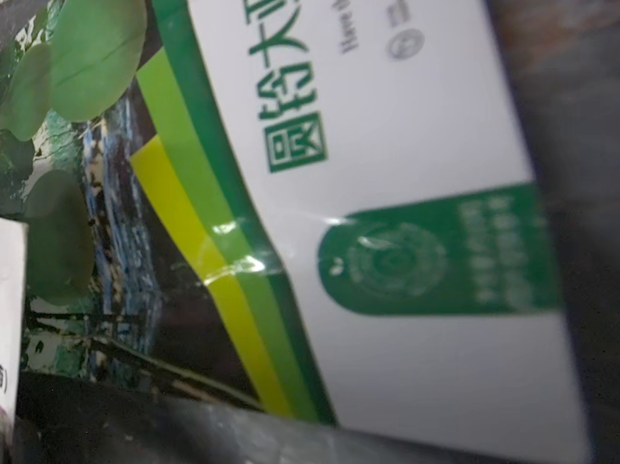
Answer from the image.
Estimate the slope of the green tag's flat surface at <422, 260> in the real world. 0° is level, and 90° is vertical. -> 1 degree
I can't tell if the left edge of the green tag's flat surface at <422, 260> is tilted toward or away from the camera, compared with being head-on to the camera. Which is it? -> away
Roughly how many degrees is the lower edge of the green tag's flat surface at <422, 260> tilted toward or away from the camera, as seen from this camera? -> 1 degree toward
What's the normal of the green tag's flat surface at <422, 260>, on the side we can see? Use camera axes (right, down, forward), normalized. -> x=-0.35, y=-0.06, z=-0.93
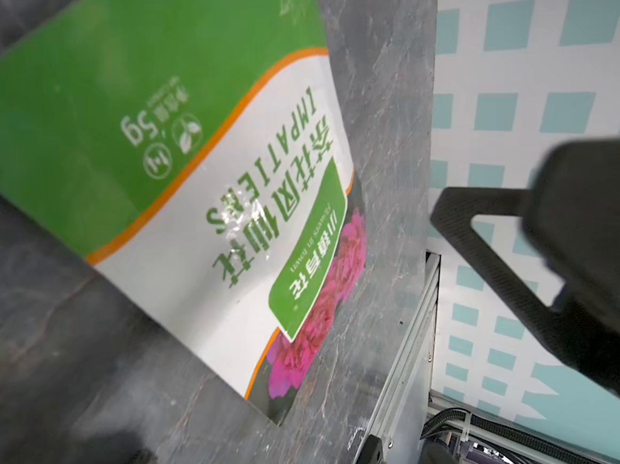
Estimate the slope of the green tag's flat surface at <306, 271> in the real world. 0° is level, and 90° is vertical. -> 3 degrees
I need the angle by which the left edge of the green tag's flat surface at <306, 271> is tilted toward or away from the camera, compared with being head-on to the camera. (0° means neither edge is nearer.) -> 60 degrees toward
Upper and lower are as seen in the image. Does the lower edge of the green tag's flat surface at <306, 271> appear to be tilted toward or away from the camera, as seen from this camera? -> away
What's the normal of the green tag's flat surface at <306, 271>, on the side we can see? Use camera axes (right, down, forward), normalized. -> x=0.85, y=0.19, z=-0.49
